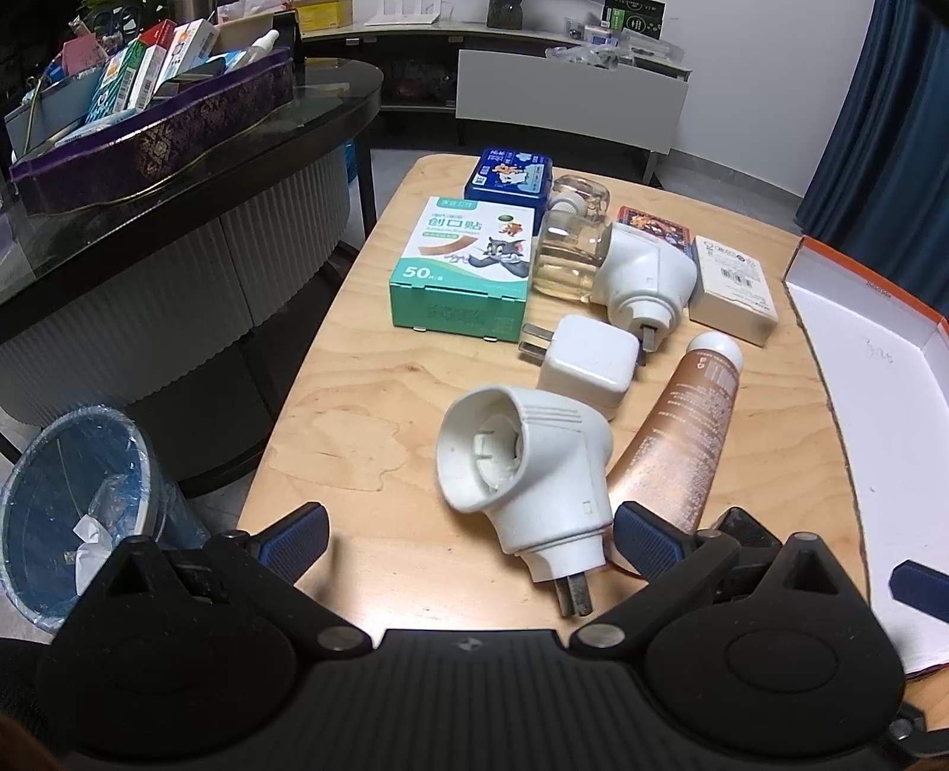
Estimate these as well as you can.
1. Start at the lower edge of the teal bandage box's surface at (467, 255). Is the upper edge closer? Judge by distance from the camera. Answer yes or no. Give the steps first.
Normal (right, down, forward): (0.04, -0.61, -0.79)
Result: no
